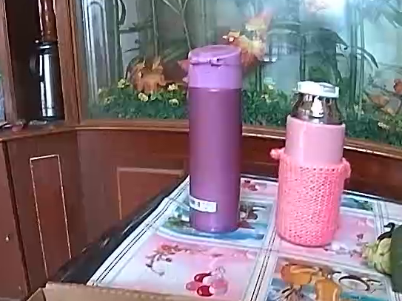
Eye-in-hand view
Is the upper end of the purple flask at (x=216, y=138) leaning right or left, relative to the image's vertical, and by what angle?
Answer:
0°
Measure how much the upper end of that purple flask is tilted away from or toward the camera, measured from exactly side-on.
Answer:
toward by 11°
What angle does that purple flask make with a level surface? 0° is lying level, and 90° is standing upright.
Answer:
88°
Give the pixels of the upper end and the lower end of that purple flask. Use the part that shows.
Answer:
(x=214, y=45) and (x=215, y=232)
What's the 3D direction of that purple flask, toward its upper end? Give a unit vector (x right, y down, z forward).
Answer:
(0.01, -0.98, -0.20)
